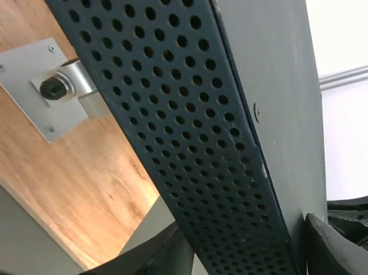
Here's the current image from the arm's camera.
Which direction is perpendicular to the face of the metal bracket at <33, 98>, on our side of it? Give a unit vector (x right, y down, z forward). [0.82, -0.24, -0.52]
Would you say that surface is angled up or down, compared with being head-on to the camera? up
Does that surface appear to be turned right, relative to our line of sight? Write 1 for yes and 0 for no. 1
